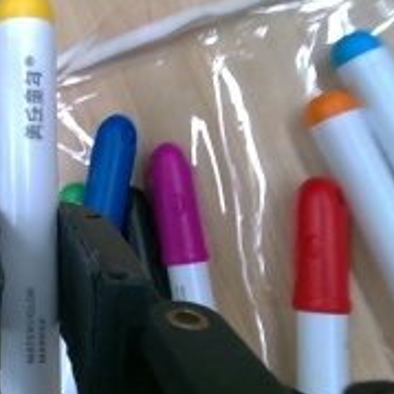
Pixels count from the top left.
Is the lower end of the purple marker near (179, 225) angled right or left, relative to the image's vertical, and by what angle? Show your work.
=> Ends: lower (196, 308); upper (163, 143)
Result: right by 12°
